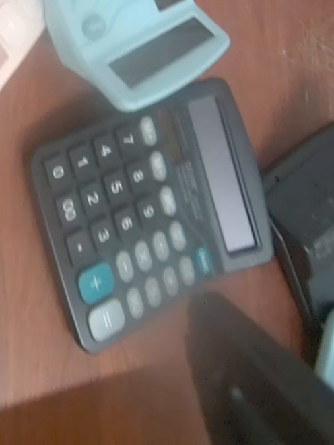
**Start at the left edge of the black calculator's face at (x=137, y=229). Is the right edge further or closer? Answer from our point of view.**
Further

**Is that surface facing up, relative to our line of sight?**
Nope

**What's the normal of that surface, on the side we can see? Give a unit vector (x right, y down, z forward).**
x=0.65, y=0.19, z=-0.74

